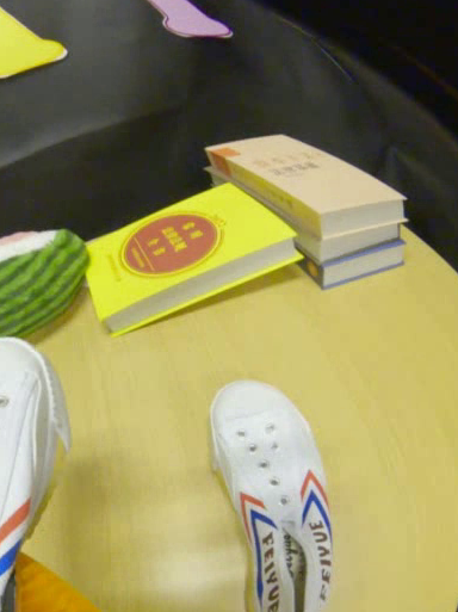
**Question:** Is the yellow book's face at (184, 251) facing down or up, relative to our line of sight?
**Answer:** up

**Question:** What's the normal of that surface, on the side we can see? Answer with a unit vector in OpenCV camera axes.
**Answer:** [-0.21, -0.63, -0.75]

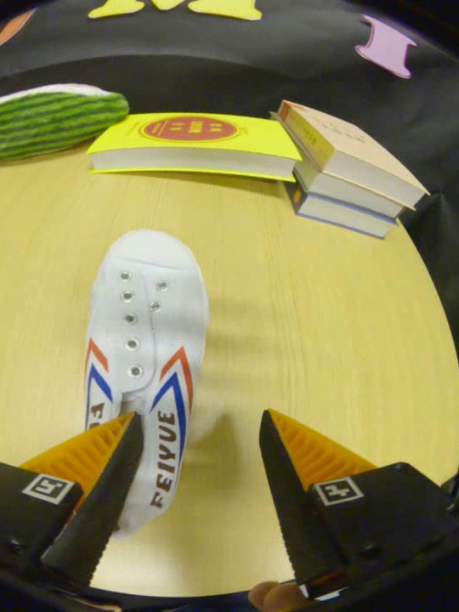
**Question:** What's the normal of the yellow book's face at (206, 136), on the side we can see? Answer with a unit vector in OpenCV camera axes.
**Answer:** [0.12, -0.42, -0.90]

